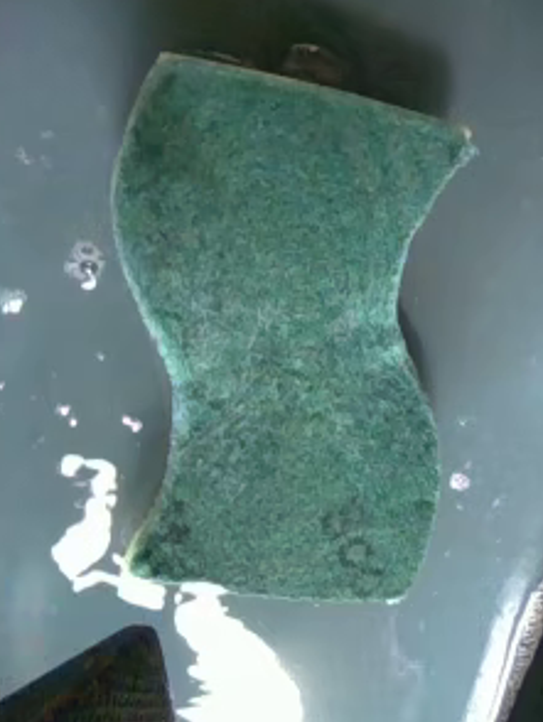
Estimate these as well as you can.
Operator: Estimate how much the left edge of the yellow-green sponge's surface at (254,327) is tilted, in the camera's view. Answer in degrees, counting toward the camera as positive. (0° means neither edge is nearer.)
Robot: 1
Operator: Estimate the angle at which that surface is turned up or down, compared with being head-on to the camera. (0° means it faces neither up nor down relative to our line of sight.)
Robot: 11° down
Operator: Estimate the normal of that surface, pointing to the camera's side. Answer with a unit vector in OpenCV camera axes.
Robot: x=0.03, y=0.24, z=-0.97
